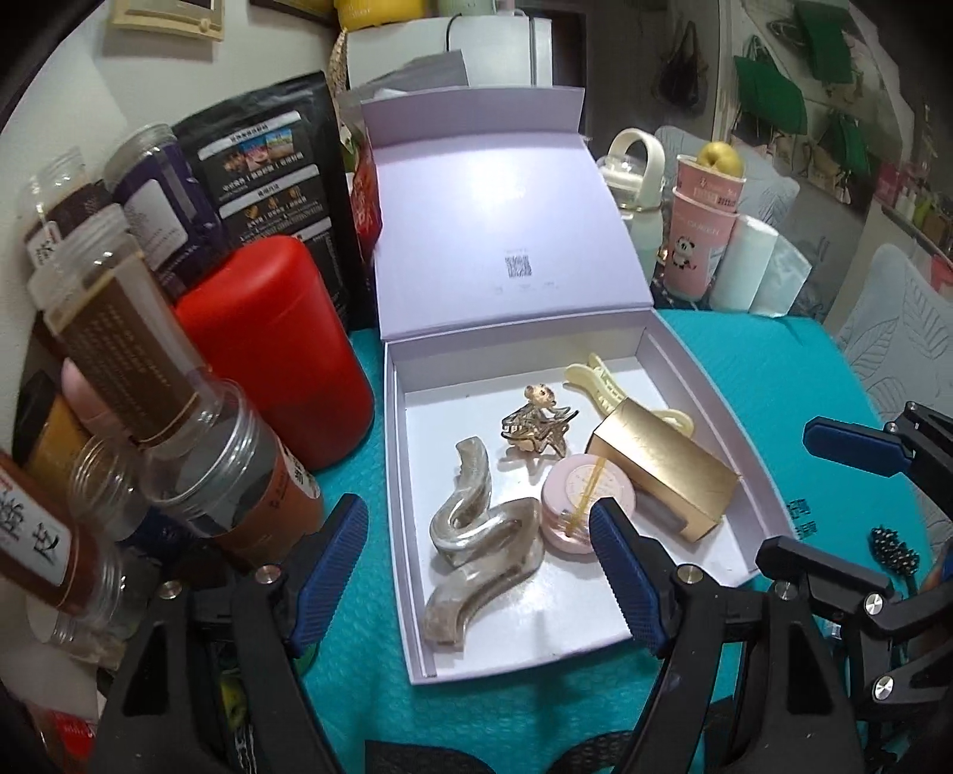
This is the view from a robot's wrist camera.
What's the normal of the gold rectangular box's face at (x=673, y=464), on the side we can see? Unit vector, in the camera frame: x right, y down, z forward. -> (-0.05, -0.67, -0.74)
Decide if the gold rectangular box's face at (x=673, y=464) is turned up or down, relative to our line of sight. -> Up
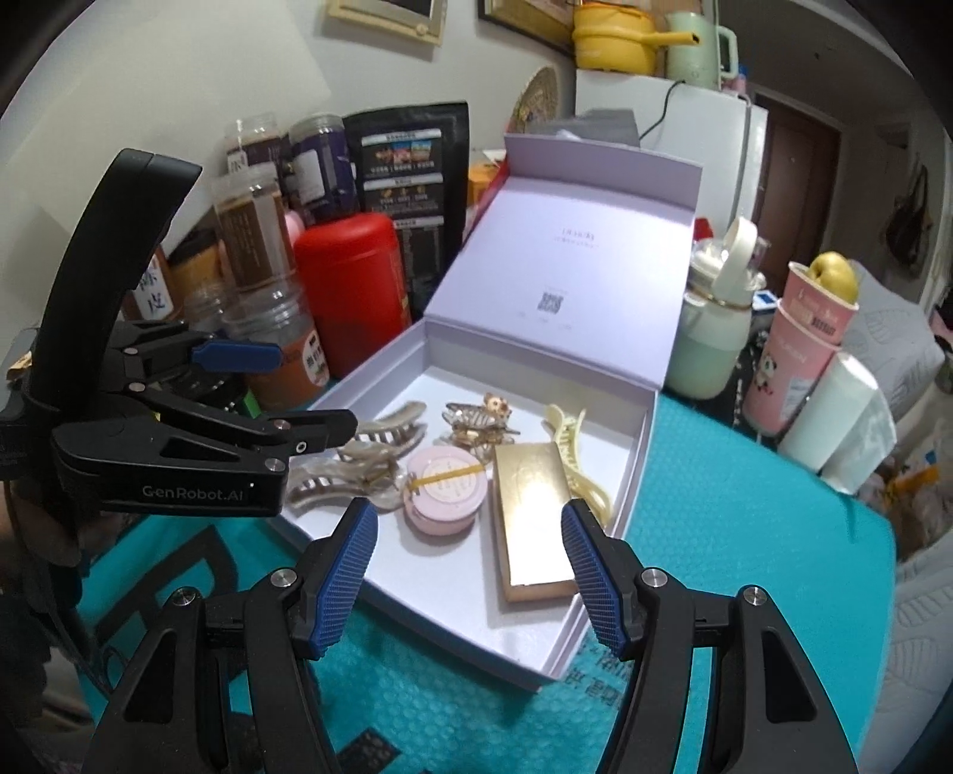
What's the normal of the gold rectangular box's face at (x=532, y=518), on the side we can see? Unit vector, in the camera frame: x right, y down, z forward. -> (-0.01, -0.76, -0.65)
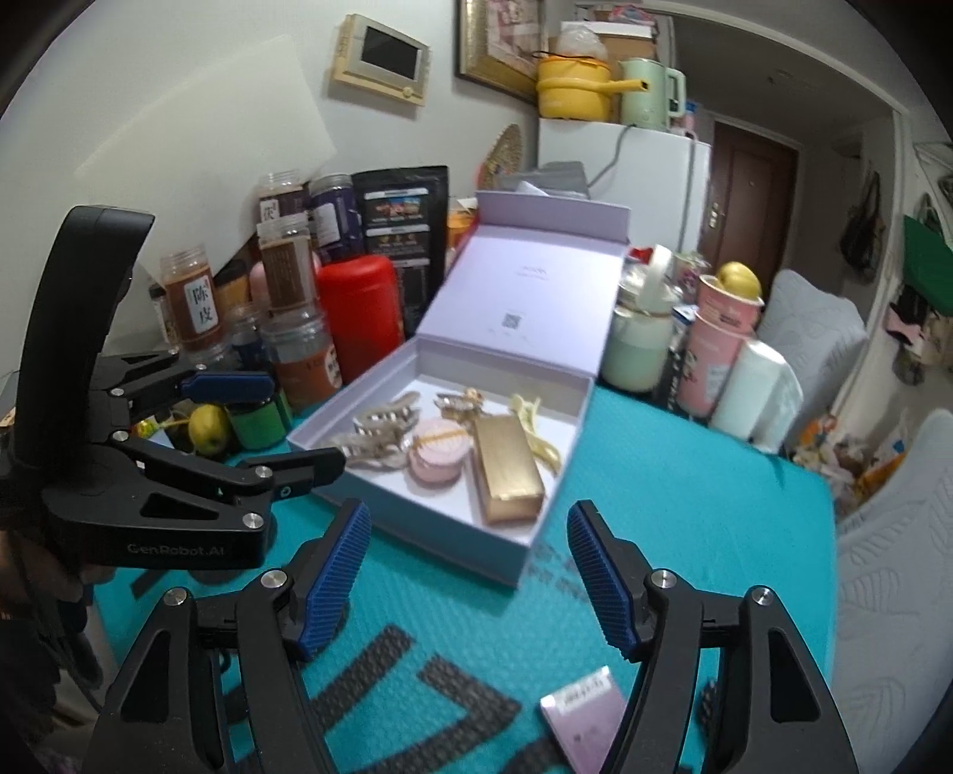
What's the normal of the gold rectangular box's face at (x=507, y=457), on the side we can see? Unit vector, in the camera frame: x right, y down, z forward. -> (0.01, -0.83, -0.56)
